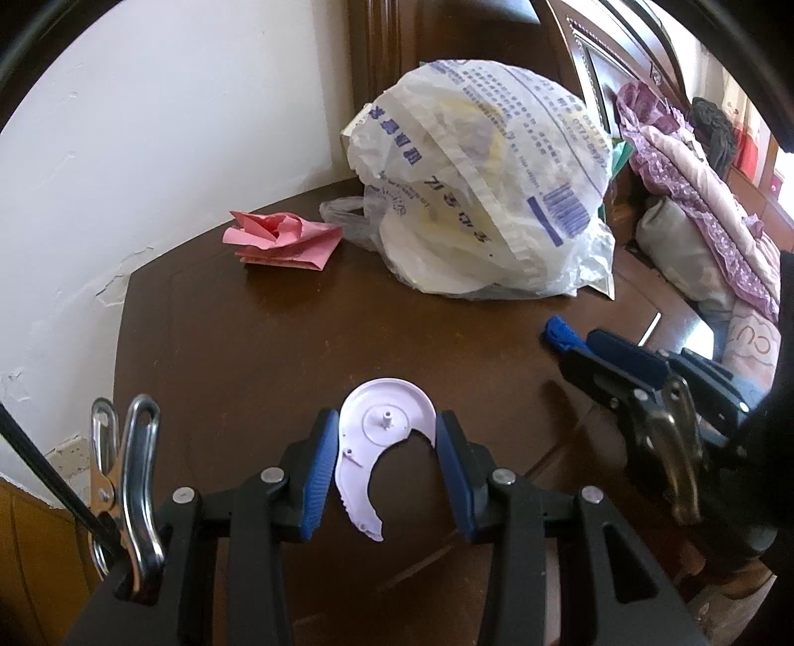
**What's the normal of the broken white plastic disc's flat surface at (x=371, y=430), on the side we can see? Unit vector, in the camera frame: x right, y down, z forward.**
(0.14, -0.49, -0.86)

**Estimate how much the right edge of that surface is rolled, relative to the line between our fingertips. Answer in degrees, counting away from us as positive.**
5

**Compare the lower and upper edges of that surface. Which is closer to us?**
the lower edge

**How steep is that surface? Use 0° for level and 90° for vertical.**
15 deg

